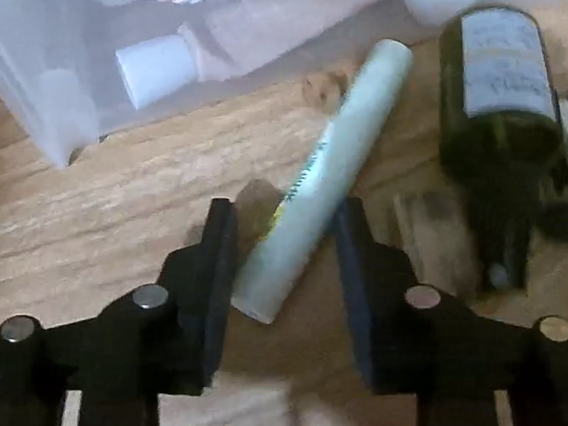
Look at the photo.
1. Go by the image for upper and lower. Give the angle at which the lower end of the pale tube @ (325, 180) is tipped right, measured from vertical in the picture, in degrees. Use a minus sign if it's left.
-30
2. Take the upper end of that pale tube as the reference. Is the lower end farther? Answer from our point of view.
no
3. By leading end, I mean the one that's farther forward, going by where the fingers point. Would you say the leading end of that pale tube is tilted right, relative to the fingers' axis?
yes
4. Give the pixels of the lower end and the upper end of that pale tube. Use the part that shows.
(245, 314) and (399, 43)
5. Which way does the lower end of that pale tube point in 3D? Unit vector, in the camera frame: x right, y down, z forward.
[-0.48, 0.80, -0.35]
